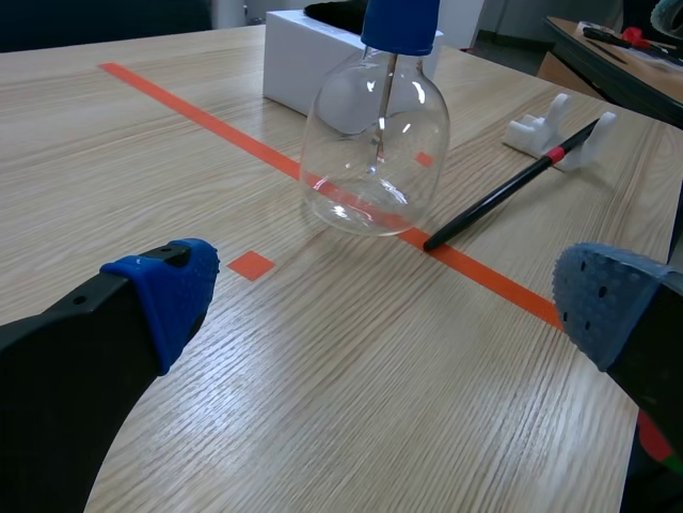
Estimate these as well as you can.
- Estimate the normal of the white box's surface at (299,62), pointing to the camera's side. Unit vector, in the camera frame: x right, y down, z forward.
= (-0.57, 0.45, -0.69)
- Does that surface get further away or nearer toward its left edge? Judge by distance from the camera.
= further away
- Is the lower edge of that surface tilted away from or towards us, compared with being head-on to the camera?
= away from us
